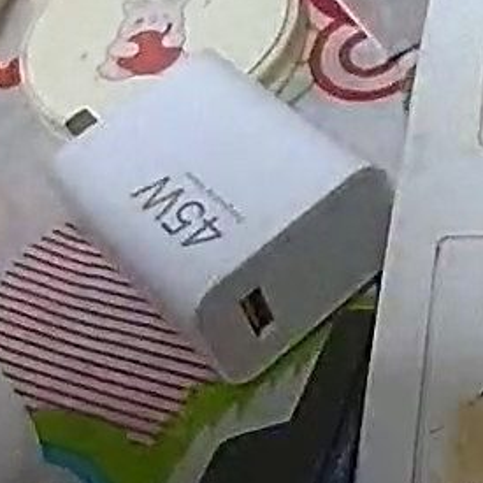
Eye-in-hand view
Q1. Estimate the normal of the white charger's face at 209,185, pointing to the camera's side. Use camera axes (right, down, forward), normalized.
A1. x=-0.30, y=-0.61, z=-0.73

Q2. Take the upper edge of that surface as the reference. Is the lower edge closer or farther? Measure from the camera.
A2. closer

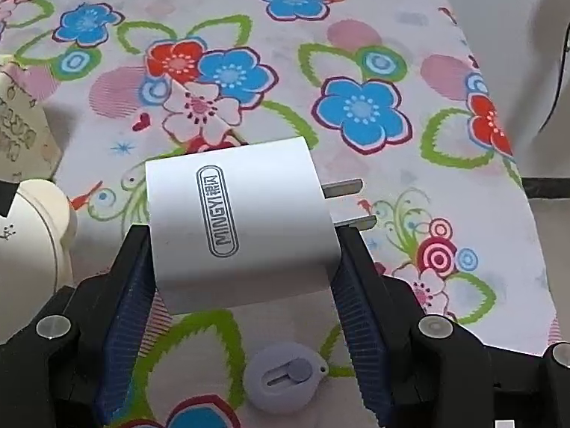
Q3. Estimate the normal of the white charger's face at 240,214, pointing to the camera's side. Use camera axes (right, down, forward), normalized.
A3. x=0.03, y=-0.46, z=-0.89

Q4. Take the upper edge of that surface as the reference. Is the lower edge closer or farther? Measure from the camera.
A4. closer

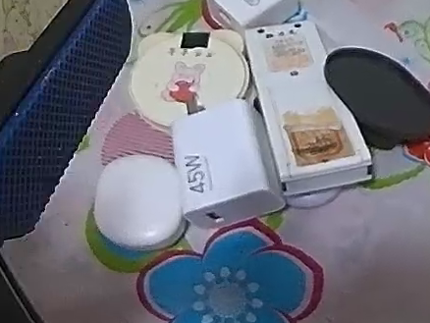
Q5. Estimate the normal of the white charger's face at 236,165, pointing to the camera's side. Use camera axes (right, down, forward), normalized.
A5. x=-0.42, y=-0.41, z=-0.81

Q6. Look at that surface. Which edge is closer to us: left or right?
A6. right

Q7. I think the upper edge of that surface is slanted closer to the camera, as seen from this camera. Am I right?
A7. no

